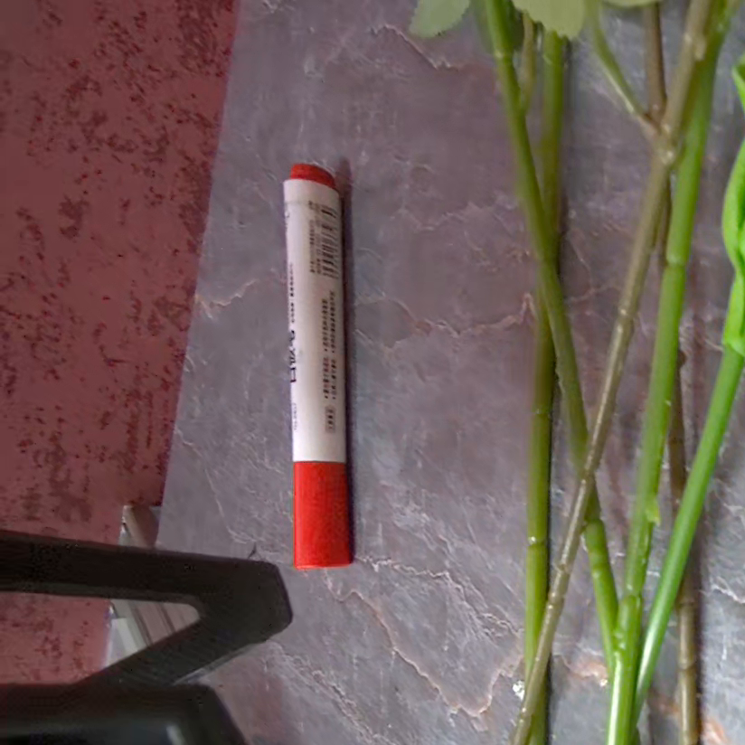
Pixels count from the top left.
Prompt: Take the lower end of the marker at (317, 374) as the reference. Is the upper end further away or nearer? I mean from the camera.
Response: Further away

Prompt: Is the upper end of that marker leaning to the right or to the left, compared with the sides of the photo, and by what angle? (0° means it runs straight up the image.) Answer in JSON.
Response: {"direction": "left", "degrees": 1}

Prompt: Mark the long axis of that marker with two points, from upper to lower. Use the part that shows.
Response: (312, 164) and (322, 568)

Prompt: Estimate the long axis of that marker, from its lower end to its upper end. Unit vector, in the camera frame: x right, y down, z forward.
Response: (0.04, -0.98, 0.20)

